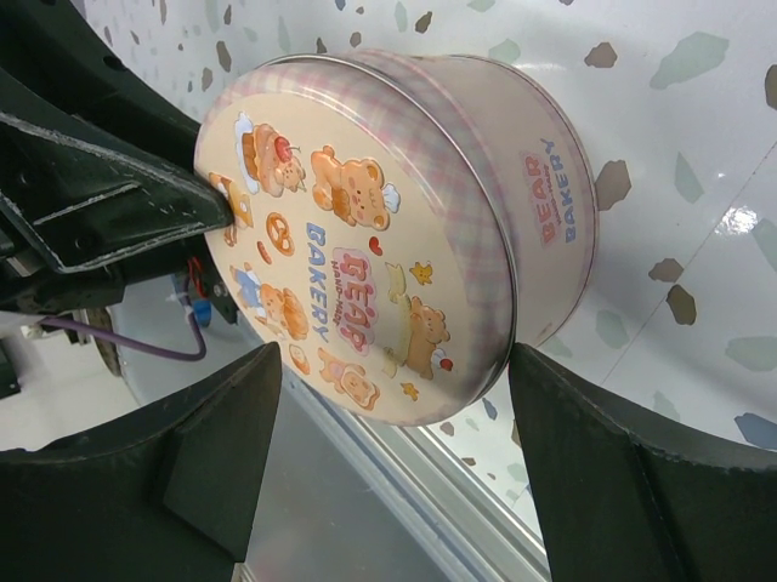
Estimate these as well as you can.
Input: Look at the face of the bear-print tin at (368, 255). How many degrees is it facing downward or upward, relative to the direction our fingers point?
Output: 16 deg upward
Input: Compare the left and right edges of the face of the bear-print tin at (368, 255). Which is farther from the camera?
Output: the left edge
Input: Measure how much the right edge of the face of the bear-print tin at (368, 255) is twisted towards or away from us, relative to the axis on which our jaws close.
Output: 38 deg towards us
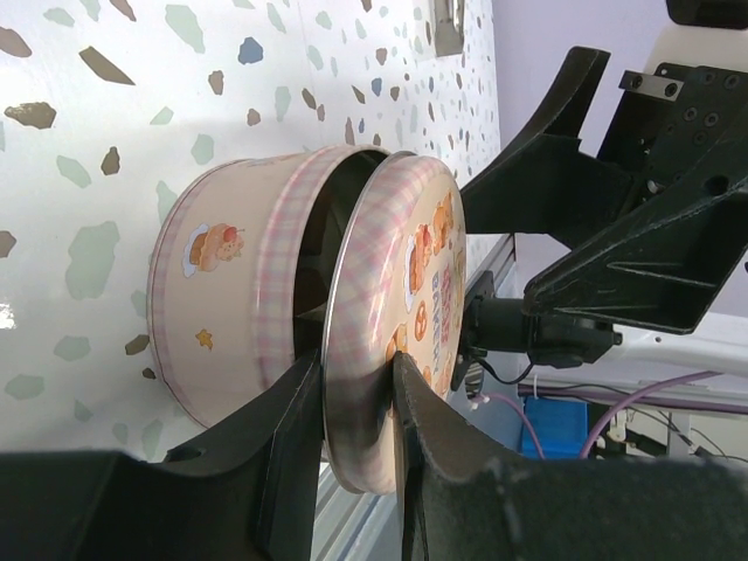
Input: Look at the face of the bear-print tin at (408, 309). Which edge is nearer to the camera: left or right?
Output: the left edge
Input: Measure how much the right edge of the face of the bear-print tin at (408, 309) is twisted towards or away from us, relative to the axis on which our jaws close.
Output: 64 deg away from us
